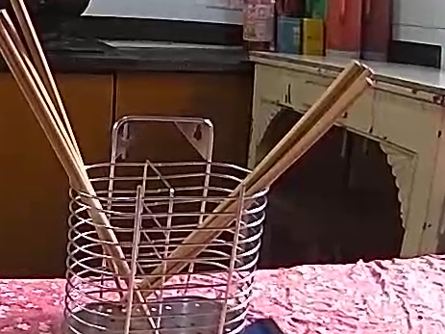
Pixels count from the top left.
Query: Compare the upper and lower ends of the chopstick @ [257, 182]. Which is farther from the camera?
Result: the lower end
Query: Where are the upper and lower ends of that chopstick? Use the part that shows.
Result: [366, 65] and [140, 293]
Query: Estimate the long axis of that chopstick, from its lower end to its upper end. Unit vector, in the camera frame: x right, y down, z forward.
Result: (0.69, -0.69, -0.21)
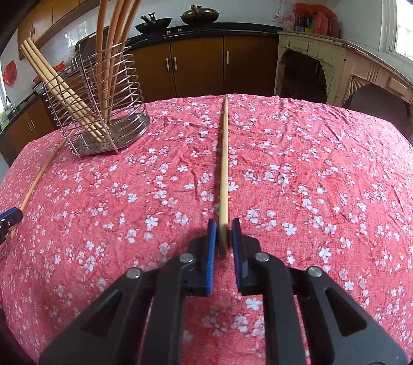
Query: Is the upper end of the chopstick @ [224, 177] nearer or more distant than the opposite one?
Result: more distant
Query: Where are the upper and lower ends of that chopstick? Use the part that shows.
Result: [226, 95] and [222, 259]
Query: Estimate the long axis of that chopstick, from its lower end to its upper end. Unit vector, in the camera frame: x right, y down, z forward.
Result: (0.08, -0.76, 0.64)
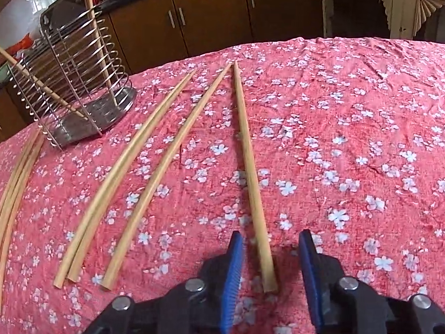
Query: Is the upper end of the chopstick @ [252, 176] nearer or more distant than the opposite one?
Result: more distant
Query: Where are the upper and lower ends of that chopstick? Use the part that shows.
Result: [234, 60] and [272, 291]
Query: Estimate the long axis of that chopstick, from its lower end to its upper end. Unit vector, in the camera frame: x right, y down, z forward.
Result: (-0.04, -0.72, 0.69)
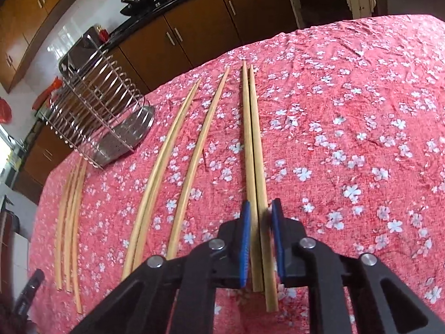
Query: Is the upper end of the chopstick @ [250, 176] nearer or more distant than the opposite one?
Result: more distant
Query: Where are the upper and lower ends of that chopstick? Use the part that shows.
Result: [244, 60] and [259, 291]
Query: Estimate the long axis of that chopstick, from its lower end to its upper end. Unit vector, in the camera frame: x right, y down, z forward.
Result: (0.03, -0.82, 0.57)
